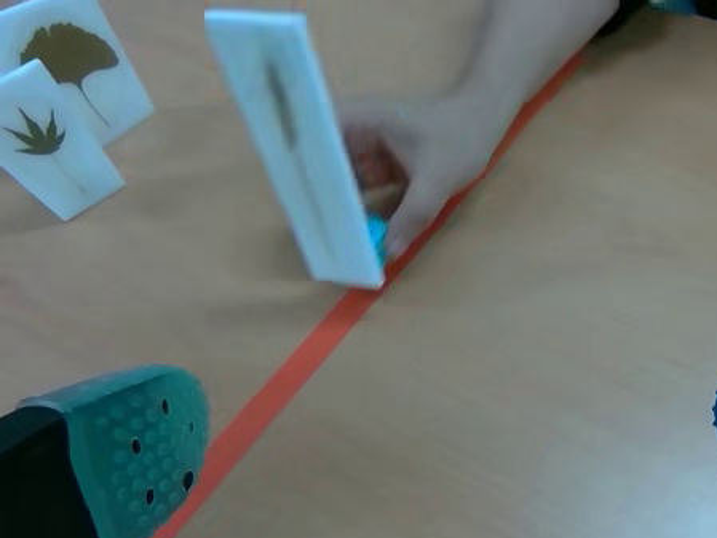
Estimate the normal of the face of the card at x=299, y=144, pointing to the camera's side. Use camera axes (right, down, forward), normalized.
[-0.39, 0.64, -0.66]
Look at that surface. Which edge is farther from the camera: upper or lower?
lower
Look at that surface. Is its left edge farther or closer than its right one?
farther
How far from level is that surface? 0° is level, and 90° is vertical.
82°
